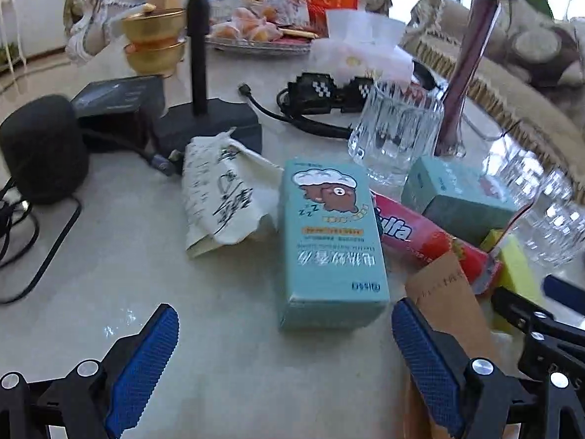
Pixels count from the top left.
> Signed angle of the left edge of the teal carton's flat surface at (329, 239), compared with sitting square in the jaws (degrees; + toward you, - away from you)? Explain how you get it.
Normal (right, down, forward): x=0.15, y=-0.55, z=-0.82
Line between the fingertips: x=1.00, y=0.01, z=0.04
Result: 6
